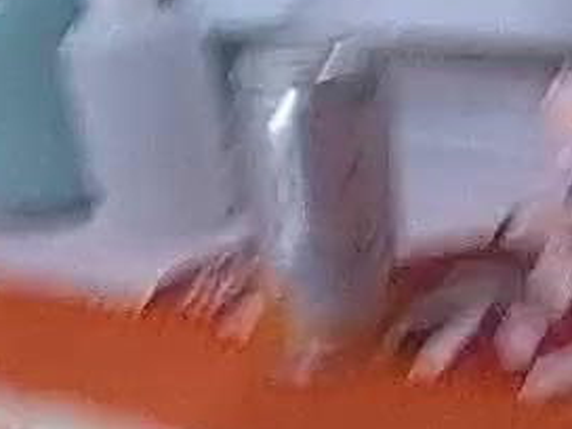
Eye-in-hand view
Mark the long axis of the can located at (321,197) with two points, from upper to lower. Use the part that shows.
(303,42) and (340,354)
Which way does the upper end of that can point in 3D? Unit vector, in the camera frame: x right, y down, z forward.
[-0.13, -0.96, -0.23]
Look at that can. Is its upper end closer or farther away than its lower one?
Closer
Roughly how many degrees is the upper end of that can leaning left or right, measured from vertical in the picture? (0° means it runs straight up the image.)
Left by 7 deg
